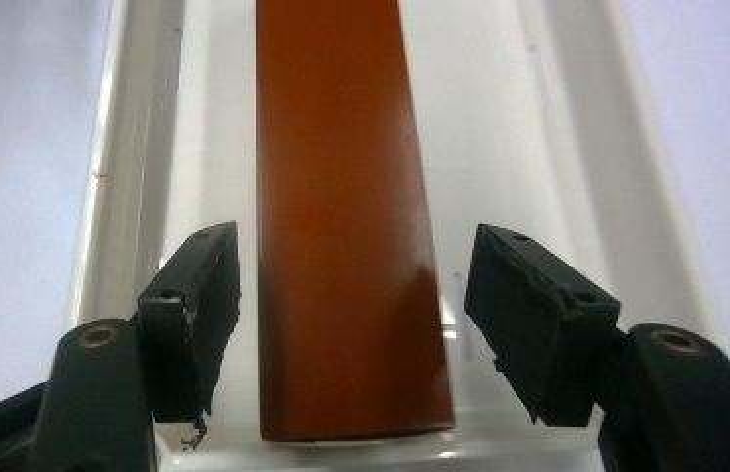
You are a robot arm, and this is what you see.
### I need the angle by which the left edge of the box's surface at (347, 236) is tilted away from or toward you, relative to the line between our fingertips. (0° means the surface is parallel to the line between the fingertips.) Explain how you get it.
Normal (right, down, forward): (0.17, -0.29, -0.94)
Line between the fingertips: (0.99, 0.01, 0.13)
Result: toward by 3 degrees

